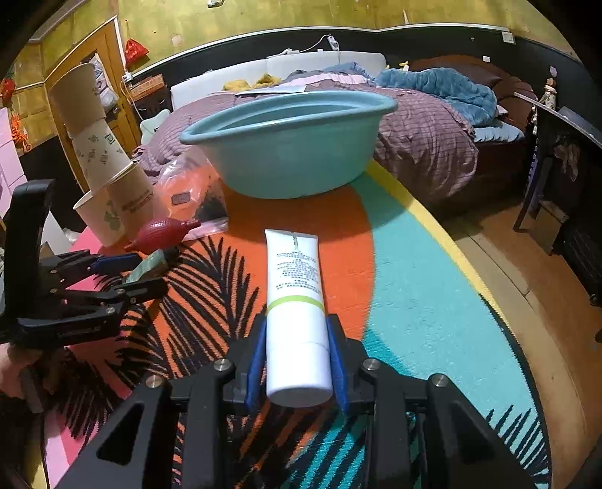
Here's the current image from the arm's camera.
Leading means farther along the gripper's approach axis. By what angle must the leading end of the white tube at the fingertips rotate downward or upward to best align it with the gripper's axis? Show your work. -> Ends: upper (294, 228); lower (298, 407)
Axis, lower to upper (right, down, forward): (-0.04, -0.53, 0.85)
Fingers: (-0.02, -0.19, 0.98)
Result: Turn it 21 degrees down.
